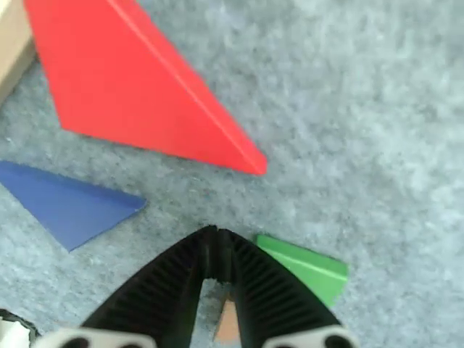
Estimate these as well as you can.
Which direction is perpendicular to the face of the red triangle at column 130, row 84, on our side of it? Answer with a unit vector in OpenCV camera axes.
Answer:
(-0.30, 0.62, -0.72)
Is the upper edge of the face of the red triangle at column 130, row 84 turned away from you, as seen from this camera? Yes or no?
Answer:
No.
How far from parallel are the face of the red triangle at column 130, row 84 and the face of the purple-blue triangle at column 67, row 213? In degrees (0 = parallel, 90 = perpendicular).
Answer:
13 deg.
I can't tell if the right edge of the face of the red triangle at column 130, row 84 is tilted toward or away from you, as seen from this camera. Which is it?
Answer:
Toward.
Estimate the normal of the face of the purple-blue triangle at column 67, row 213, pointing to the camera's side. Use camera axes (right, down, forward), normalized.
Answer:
(-0.25, 0.46, -0.86)
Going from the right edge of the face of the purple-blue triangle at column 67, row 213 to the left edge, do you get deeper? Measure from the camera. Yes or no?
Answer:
Yes.
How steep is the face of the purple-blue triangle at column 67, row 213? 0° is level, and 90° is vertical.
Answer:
2 deg.
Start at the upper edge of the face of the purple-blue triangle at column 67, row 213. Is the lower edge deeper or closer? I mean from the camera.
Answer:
Deeper.
